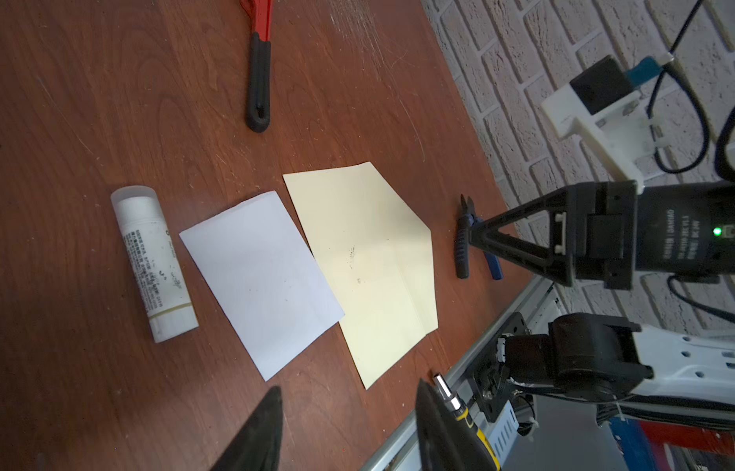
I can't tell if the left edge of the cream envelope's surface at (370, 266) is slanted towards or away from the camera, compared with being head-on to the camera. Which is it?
towards the camera

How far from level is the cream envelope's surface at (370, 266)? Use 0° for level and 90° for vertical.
1 deg

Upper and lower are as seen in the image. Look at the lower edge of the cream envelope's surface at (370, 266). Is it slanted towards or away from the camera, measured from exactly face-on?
towards the camera

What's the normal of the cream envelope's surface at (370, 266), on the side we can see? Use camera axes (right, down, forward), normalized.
(0.61, -0.31, -0.72)

